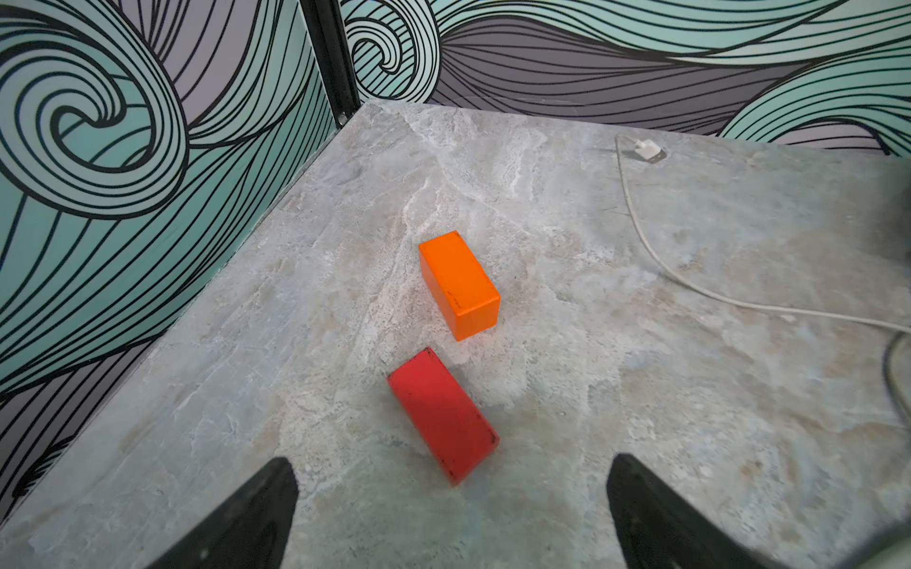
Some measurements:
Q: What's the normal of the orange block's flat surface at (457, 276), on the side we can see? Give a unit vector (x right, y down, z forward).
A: x=-0.06, y=-0.61, z=-0.79
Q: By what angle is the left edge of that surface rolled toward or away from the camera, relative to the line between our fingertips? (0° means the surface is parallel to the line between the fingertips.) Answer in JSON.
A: {"direction": "away", "degrees": 4}
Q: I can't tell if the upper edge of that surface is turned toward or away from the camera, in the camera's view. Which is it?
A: Away.
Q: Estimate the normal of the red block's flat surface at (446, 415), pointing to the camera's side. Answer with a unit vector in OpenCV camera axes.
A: x=-0.04, y=-0.66, z=-0.75
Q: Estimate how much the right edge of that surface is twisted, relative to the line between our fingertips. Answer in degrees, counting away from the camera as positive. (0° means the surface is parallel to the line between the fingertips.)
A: -3
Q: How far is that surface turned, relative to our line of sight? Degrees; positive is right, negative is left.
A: -4
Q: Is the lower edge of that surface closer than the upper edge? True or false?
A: True.
